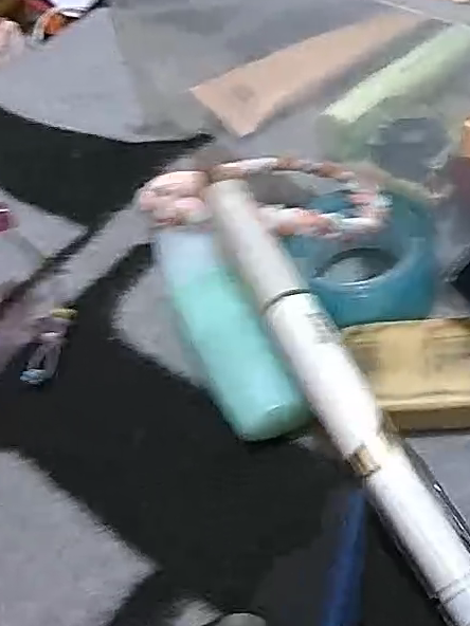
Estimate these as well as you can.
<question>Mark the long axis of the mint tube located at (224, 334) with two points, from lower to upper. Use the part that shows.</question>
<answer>(279, 441) and (173, 225)</answer>
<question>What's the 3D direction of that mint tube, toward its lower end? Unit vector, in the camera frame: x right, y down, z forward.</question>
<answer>[0.37, 0.71, -0.60]</answer>
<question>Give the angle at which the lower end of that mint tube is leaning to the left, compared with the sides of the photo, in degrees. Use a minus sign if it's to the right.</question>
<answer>-26</answer>
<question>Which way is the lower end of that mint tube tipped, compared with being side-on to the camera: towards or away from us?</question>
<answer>towards</answer>
